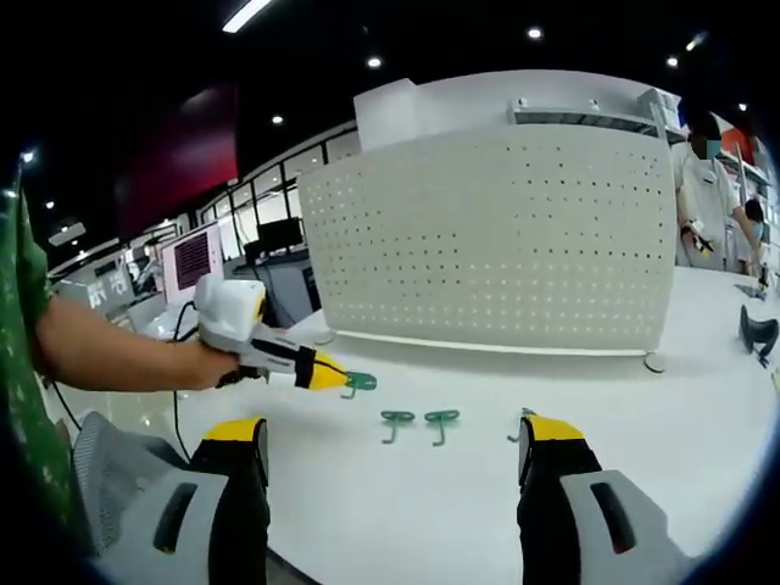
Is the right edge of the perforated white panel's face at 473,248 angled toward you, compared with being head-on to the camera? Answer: yes
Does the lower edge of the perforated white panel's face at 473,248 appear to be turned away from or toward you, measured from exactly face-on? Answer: away
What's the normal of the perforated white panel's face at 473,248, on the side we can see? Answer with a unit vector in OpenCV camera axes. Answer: [-0.45, 0.34, -0.82]
